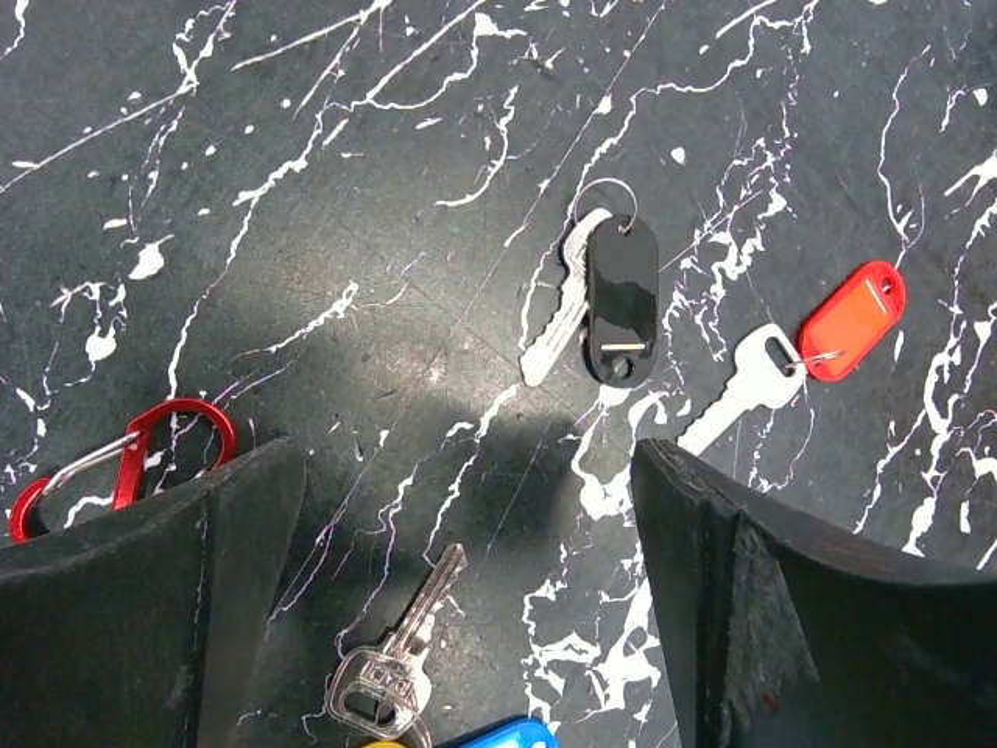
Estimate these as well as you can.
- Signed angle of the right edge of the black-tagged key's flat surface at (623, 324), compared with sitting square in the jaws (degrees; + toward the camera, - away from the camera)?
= -16
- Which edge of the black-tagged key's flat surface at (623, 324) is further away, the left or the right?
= right
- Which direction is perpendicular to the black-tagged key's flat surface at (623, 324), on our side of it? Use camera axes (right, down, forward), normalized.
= x=0.30, y=0.15, z=-0.94
